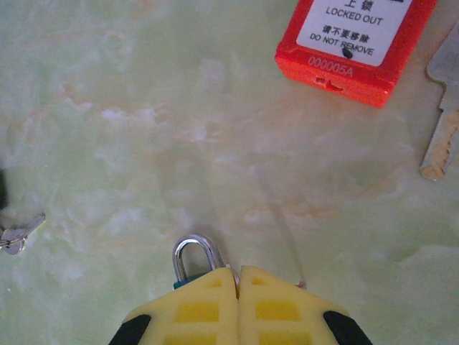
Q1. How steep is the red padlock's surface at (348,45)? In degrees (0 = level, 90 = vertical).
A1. 1°.

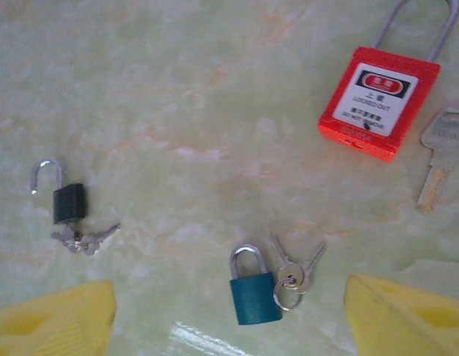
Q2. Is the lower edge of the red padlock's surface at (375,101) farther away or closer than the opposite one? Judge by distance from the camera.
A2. Closer.

